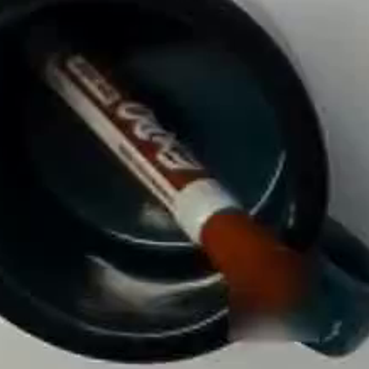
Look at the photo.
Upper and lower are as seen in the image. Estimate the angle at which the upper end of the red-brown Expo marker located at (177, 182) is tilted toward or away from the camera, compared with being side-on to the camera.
Away by 43 degrees
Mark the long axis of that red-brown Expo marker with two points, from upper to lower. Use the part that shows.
(45, 40) and (294, 309)
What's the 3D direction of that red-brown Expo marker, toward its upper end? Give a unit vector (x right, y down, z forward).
x=-0.49, y=-0.55, z=0.67
